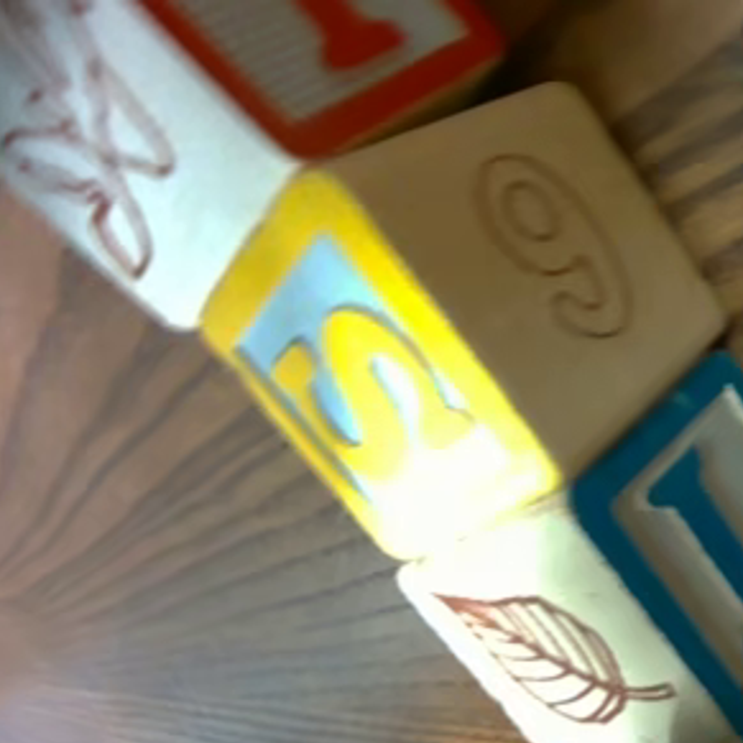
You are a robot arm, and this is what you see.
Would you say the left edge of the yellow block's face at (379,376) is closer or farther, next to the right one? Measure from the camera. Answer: Farther.
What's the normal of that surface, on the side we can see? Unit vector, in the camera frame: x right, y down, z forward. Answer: [-0.68, 0.47, -0.57]
